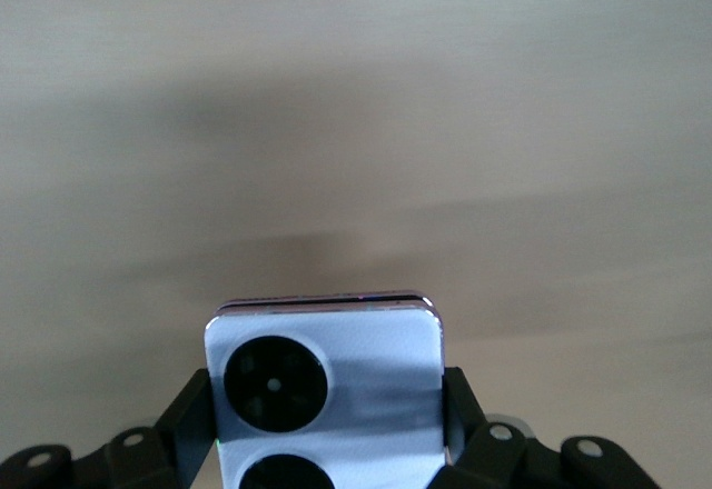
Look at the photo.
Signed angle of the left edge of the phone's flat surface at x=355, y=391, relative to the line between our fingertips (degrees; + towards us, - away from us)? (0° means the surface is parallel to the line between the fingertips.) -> 0
